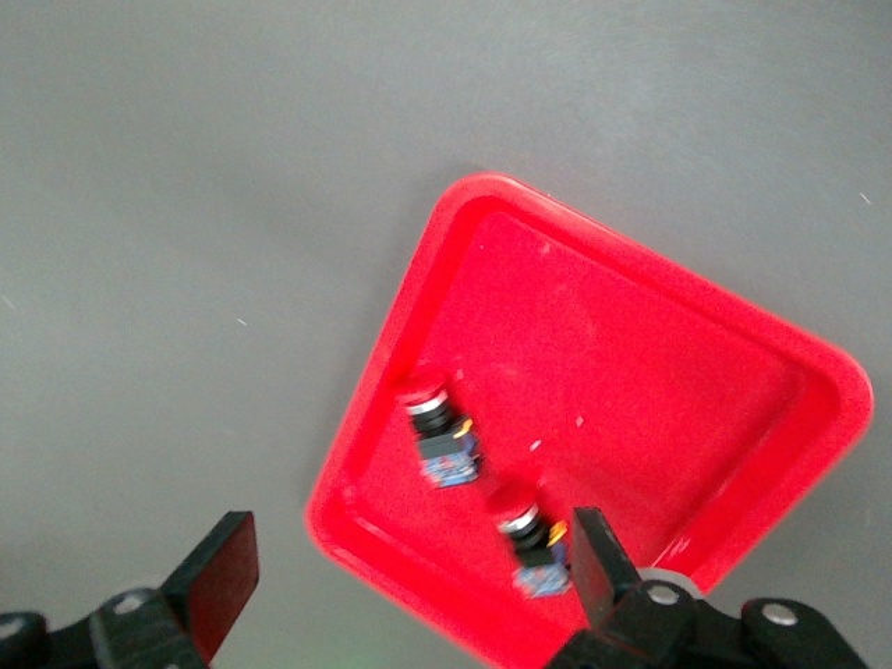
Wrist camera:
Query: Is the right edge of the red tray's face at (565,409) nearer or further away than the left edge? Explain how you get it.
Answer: Normal (right, down, forward): [-0.34, 0.30, -0.89]
Result: nearer
